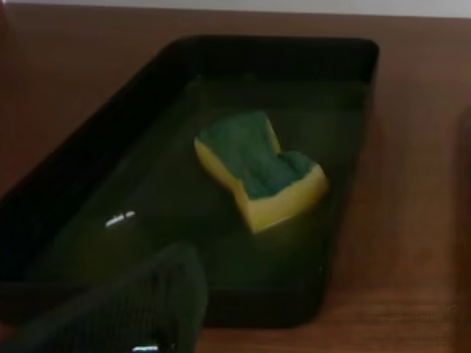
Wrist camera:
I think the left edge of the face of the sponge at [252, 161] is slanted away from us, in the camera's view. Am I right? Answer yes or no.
yes

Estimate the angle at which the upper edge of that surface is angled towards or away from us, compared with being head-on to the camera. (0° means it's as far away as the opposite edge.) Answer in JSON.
{"direction": "away", "degrees": 49}

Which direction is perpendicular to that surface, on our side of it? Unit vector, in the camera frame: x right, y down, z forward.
x=-0.18, y=-0.73, z=-0.66

